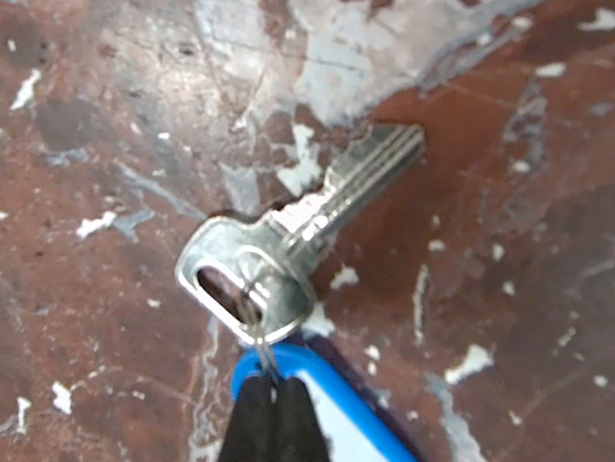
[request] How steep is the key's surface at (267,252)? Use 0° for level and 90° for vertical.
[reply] 5 degrees
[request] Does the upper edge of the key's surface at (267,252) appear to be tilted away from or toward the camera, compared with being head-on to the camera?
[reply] toward
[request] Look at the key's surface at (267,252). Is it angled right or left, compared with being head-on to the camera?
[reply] left
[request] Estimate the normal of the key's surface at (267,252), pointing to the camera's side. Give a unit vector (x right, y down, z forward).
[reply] [-0.21, 0.54, -0.82]
